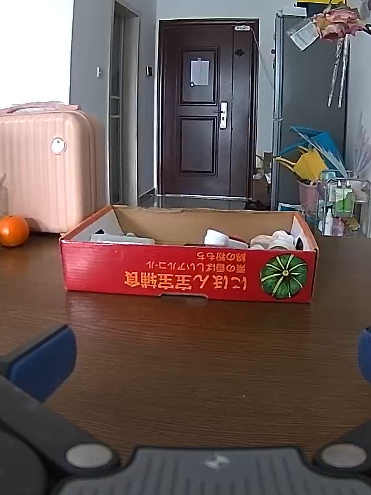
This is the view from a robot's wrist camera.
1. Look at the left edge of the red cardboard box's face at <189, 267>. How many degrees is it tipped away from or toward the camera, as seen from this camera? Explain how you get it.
Normal (right, down, forward): x=-0.13, y=0.34, z=-0.93
Result: 8 degrees away from the camera
